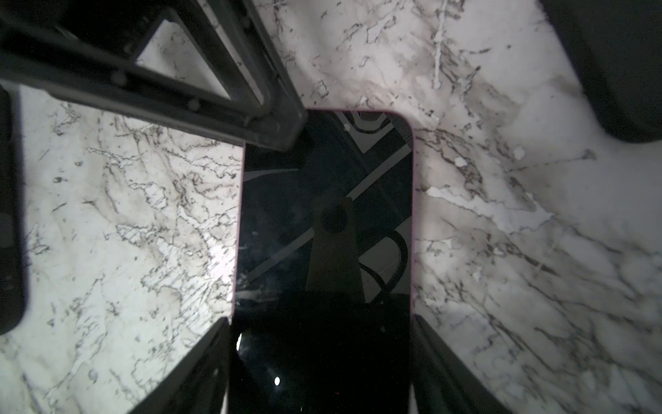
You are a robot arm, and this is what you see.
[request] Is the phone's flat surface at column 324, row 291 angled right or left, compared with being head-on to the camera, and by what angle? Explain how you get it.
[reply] Normal (right, down, forward): (-0.04, -0.09, -1.00)
Result: 4° left
